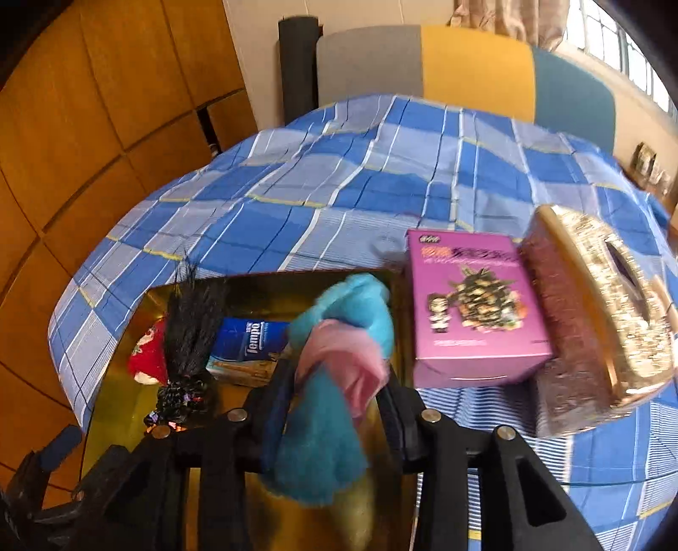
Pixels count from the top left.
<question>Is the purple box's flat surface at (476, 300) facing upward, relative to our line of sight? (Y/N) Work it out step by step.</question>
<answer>Normal (right, down, forward): [-0.12, -0.65, -0.75]
Result: Y</answer>
